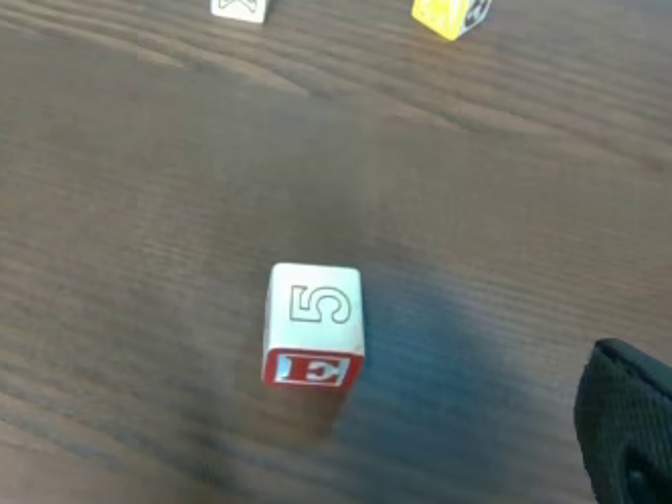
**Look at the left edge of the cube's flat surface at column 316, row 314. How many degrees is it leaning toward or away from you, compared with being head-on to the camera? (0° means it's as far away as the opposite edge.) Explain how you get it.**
Normal (right, down, forward): x=0.13, y=-0.50, z=-0.86
Result: 7 degrees toward me

